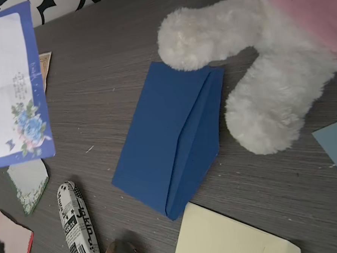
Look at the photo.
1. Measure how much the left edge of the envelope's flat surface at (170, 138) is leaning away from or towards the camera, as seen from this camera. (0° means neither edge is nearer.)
away from the camera by 26 degrees
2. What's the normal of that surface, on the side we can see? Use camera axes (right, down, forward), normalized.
[-0.44, -0.21, -0.87]
